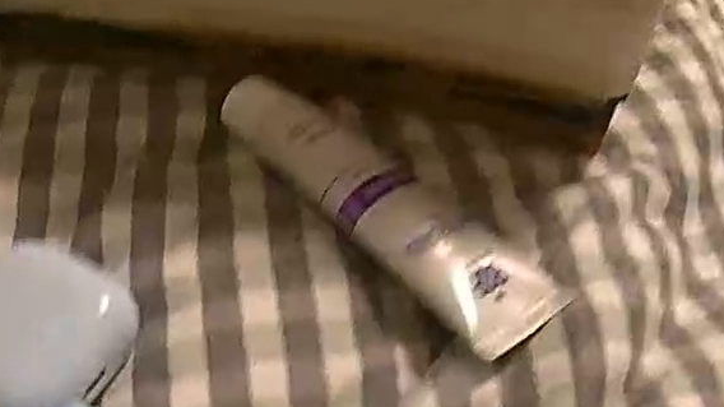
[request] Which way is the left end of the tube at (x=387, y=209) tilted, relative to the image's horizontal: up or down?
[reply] up
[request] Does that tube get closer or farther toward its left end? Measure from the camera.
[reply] farther
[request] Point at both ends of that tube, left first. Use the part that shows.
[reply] (x=230, y=90) and (x=537, y=337)
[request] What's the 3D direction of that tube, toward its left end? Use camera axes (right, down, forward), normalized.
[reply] [-0.68, -0.56, 0.47]
